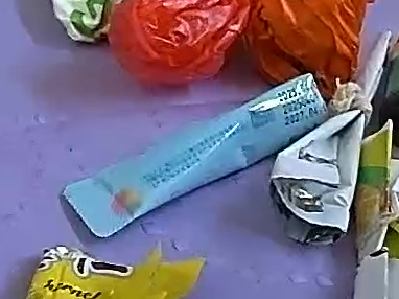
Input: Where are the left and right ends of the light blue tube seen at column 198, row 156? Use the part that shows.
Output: column 75, row 218 and column 321, row 94
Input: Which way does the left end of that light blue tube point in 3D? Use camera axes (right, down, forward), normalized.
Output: x=-0.81, y=0.40, z=-0.42
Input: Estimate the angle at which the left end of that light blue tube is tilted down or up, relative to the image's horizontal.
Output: 27° down
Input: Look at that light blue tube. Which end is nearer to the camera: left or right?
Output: Left
